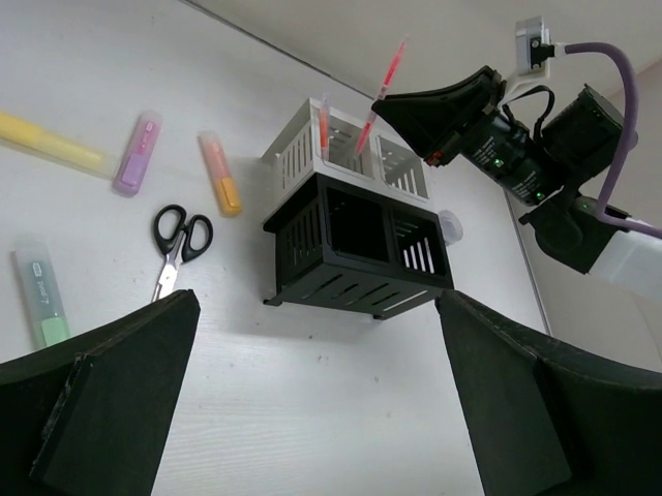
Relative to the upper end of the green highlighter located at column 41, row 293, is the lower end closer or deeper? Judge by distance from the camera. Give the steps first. Ends: lower column 54, row 344; upper column 27, row 241
Axis, upper to lower (right, down, forward): (0.40, 0.89, -0.23)
Result: closer
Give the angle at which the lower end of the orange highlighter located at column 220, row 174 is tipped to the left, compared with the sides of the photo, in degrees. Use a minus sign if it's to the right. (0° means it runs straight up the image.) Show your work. Ends: lower column 234, row 215; upper column 205, row 131
Result: -18
